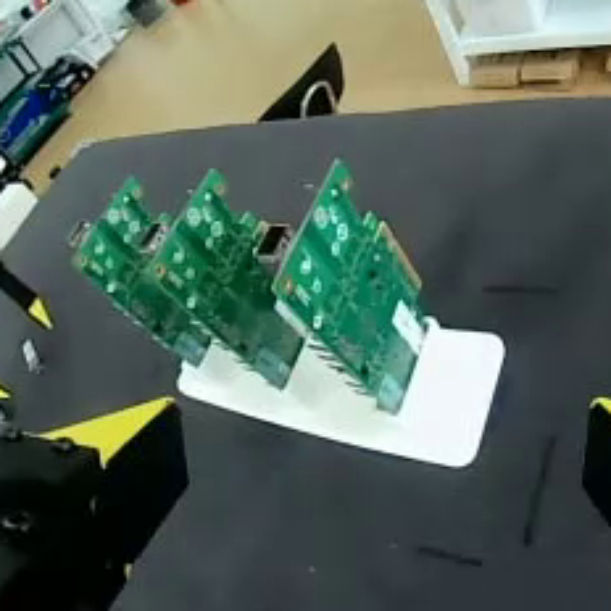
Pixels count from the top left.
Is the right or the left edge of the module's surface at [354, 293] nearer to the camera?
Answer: left
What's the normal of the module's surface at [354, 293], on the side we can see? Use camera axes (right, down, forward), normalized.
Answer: x=0.79, y=0.11, z=-0.60
